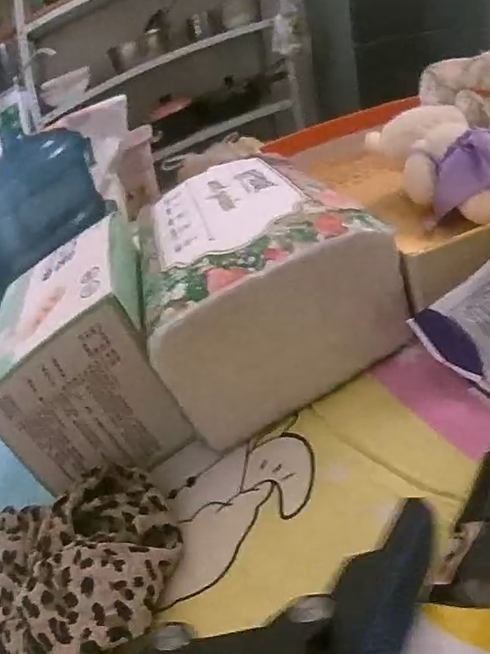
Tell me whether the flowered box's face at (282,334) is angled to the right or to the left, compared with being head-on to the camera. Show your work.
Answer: Normal (right, down, forward): [0.27, 0.46, -0.85]
Result: right
